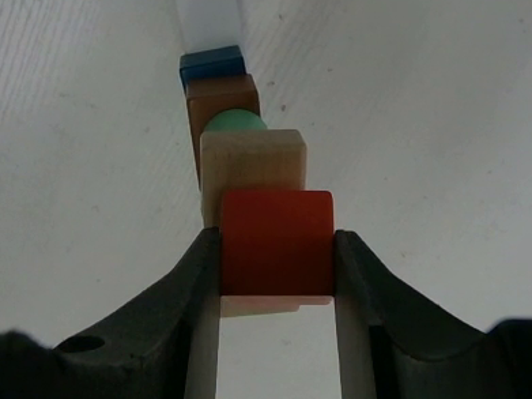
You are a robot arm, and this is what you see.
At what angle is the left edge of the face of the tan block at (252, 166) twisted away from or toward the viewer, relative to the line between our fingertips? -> 1 degree away
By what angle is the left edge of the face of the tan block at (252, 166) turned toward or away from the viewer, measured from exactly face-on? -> 5 degrees away
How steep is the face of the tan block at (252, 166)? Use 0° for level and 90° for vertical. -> 20 degrees
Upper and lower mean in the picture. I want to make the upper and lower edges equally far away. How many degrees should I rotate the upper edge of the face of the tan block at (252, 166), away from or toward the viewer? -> turn it 6 degrees away from the viewer
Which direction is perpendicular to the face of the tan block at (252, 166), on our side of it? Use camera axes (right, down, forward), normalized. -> x=-0.06, y=0.17, z=-0.98
